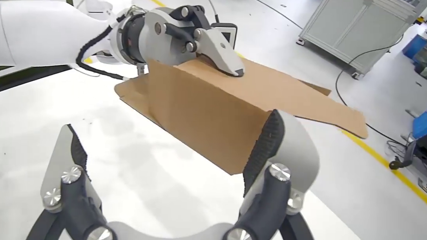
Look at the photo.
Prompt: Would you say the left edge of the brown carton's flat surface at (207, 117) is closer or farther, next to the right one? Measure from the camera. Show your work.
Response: Normal (right, down, forward): [-0.49, 0.43, -0.76]
Result: Farther.

